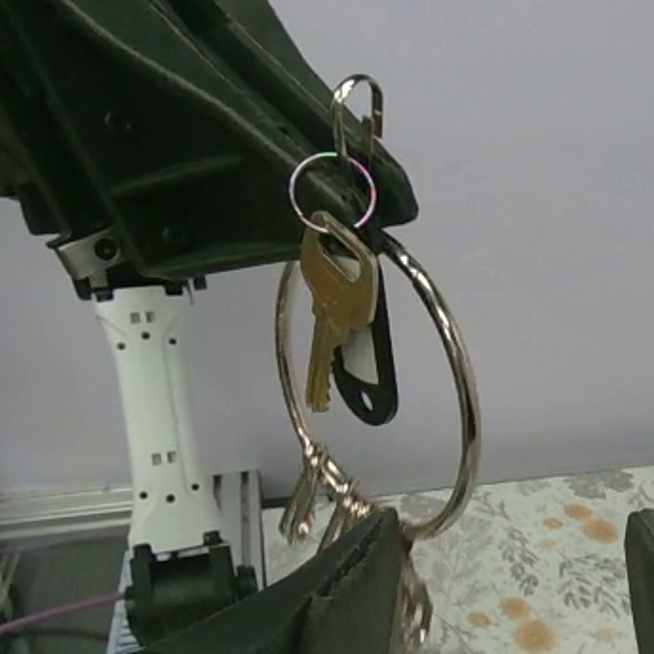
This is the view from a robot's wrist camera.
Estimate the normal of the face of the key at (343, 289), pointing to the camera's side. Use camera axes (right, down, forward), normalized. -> [-0.79, 0.20, -0.59]
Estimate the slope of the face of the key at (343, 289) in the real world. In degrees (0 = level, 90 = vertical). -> 86°.
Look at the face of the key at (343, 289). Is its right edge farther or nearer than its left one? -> Nearer.
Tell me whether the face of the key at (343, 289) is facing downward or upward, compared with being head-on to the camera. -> Down.
